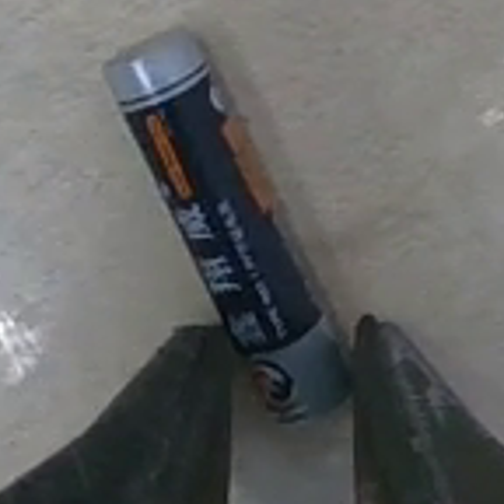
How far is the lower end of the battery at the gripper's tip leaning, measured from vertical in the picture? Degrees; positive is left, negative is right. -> -24
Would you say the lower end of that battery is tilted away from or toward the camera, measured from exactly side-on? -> Away
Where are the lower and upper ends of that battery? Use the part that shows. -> (x=315, y=416) and (x=145, y=39)
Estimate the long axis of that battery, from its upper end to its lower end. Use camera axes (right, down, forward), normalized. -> [0.38, 0.85, 0.35]
